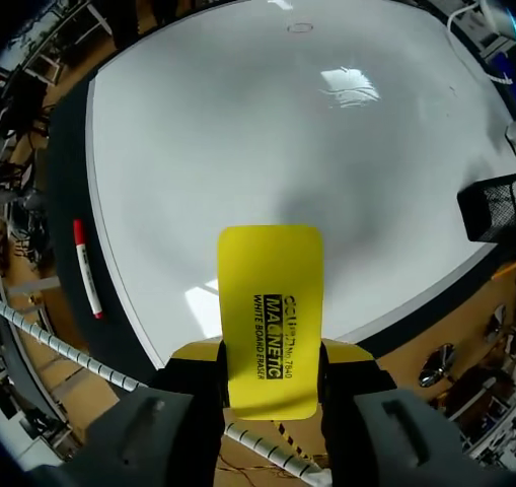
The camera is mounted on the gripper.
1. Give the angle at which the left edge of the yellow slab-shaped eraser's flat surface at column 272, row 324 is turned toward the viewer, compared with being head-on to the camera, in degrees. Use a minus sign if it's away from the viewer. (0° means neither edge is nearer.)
0
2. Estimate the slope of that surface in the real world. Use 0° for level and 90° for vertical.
6 degrees
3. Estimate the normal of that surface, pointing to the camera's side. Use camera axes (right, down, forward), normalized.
[-0.07, -0.06, -1.00]
